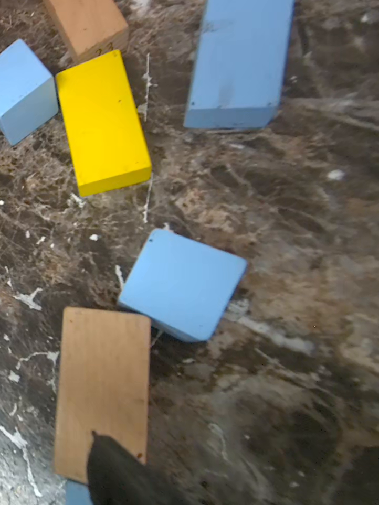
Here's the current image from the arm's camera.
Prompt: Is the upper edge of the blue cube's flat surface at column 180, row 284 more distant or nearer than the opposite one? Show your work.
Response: Normal (right, down, forward): (0.16, -0.23, -0.96)
Result: More distant

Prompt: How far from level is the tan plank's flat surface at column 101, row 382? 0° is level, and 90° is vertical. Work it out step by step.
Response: Normal (right, down, forward): (0.15, -0.23, -0.96)
Up: (0.16, -0.23, -0.96)
Result: 1 degree

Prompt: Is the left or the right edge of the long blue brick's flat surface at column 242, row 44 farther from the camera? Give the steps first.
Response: Normal (right, down, forward): (0.15, -0.23, -0.96)
Result: The right edge

